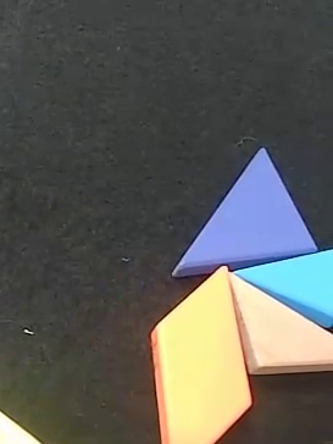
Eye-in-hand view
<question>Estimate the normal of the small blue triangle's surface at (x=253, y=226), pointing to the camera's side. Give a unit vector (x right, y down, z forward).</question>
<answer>[0.17, -0.57, -0.80]</answer>
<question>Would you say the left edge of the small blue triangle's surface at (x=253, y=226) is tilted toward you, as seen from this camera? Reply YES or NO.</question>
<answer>YES</answer>
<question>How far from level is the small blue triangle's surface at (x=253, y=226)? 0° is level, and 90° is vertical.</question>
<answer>5°</answer>
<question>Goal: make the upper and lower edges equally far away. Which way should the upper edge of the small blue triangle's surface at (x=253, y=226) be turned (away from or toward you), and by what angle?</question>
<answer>turn it 36° toward me</answer>
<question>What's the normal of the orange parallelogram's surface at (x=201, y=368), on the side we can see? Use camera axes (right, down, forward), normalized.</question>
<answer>[0.25, -0.58, -0.78]</answer>
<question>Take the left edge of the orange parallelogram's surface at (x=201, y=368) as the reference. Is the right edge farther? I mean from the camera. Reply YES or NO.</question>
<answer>YES</answer>
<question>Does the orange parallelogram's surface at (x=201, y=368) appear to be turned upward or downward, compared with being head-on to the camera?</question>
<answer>up</answer>
